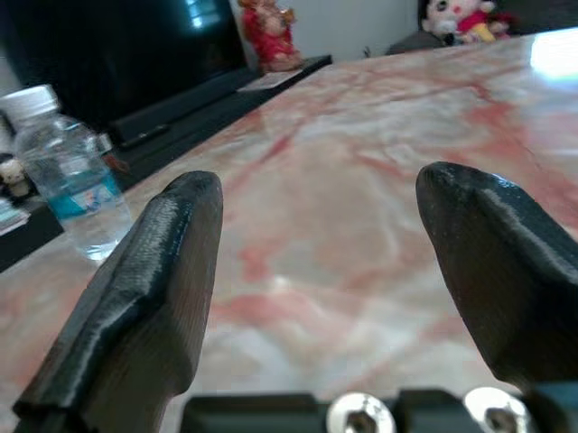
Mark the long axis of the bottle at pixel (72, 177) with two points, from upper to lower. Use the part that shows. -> (25, 89) and (113, 253)
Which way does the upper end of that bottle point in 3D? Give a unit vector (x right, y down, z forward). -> x=-0.27, y=-0.88, z=-0.40
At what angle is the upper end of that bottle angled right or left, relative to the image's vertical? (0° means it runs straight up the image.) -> 28 degrees left.
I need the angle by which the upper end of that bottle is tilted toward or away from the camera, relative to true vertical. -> 7 degrees away.
